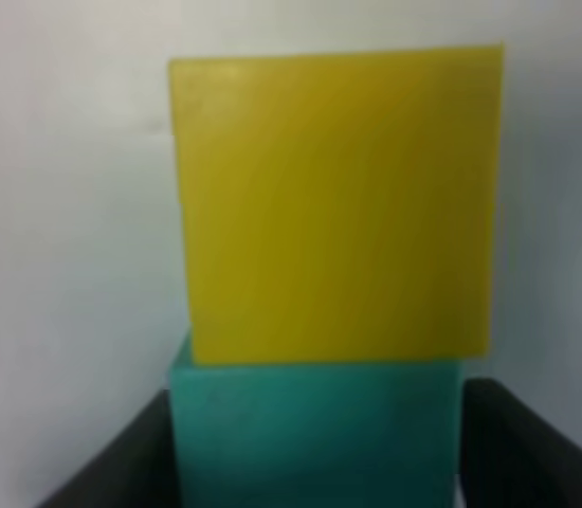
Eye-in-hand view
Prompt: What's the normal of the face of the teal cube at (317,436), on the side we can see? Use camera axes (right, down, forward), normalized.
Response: (-0.02, 0.33, -0.94)

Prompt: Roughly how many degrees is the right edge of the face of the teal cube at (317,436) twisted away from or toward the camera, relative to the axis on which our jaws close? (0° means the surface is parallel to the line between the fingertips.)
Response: 2° toward

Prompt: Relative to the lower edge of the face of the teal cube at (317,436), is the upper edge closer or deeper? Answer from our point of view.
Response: closer

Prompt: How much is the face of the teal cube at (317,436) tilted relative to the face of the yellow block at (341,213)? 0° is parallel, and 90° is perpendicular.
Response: 2°

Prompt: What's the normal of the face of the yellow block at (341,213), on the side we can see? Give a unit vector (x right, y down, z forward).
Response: (-0.01, 0.30, -0.95)

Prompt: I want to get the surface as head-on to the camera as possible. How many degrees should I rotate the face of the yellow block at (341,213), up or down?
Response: turn it 14° up

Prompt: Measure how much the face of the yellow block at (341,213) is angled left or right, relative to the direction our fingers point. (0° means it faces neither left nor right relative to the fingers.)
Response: 2° left

